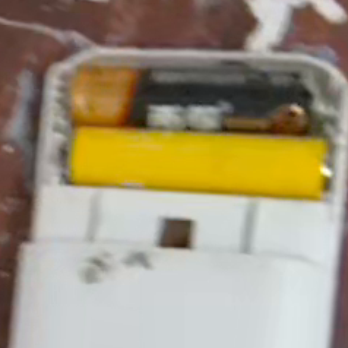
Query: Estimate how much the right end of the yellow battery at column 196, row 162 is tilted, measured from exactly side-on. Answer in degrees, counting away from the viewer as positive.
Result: -3
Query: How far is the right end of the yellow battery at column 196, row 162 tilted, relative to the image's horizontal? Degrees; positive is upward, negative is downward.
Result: -4
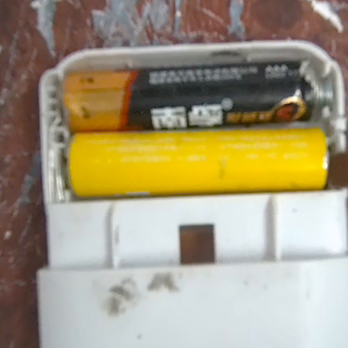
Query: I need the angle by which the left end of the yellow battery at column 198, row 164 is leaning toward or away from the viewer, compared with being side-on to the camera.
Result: 1° away from the viewer
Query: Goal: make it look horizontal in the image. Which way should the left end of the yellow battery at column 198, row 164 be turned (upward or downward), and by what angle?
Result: turn it 2° upward
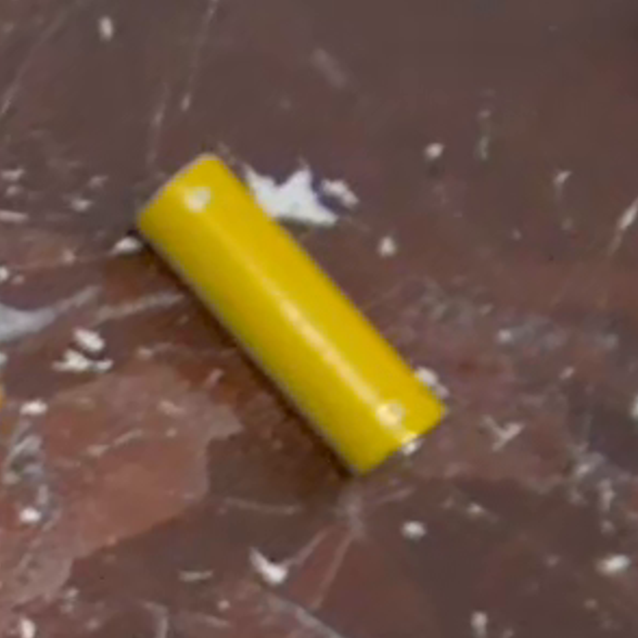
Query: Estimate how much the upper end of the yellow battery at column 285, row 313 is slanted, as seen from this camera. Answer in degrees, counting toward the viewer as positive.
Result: -6
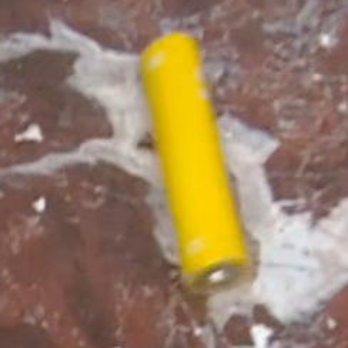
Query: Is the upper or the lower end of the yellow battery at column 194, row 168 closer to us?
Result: the lower end
